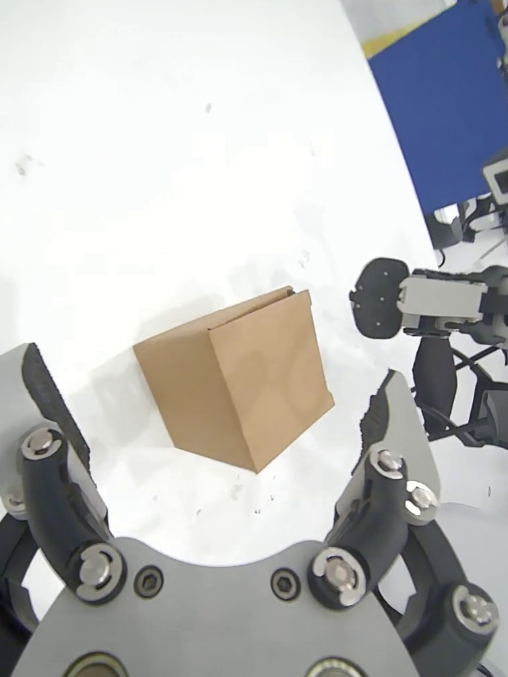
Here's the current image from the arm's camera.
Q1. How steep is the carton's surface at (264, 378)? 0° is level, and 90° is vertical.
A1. 4 degrees

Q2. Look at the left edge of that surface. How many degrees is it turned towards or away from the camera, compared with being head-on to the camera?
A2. towards the camera by 50 degrees

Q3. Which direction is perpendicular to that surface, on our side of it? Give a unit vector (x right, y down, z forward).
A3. x=0.74, y=-0.03, z=-0.67

